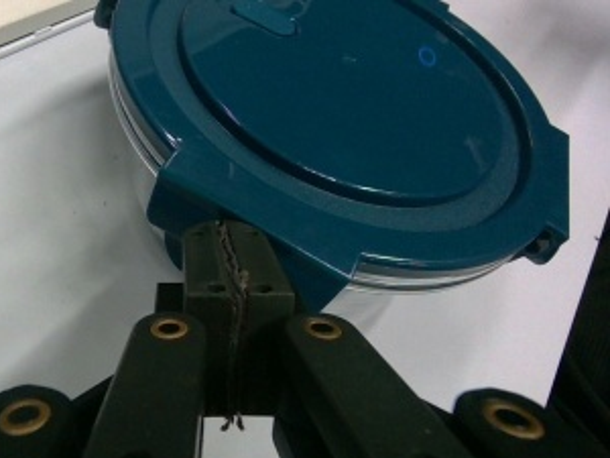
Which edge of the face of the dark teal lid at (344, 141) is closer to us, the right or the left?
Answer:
left
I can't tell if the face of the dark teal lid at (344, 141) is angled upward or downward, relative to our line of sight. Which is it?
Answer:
up
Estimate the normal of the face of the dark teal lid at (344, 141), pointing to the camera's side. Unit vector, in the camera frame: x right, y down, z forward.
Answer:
(0.42, -0.50, -0.76)
